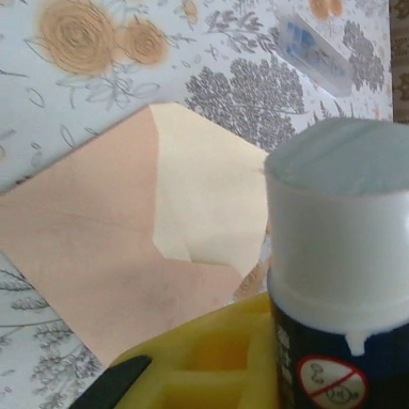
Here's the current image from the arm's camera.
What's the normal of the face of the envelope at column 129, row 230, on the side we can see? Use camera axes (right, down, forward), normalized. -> [0.69, 0.02, -0.72]
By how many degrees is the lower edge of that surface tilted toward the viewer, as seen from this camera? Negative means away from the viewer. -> -4
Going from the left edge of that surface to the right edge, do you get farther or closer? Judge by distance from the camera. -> farther
